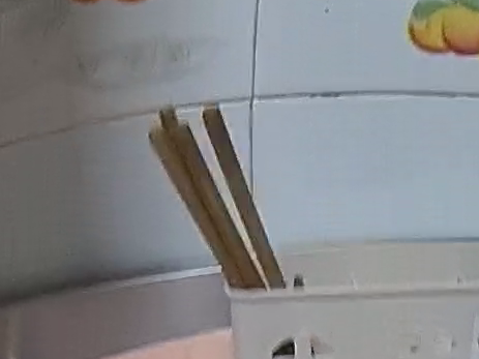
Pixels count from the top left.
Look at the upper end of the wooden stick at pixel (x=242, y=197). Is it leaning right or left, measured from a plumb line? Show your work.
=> Ends: upper (x=208, y=105); lower (x=278, y=289)
Axis, lower to upper (right, down, forward): [-0.33, -0.82, -0.47]
Up: [-0.06, -0.98, -0.19]
Result: Left
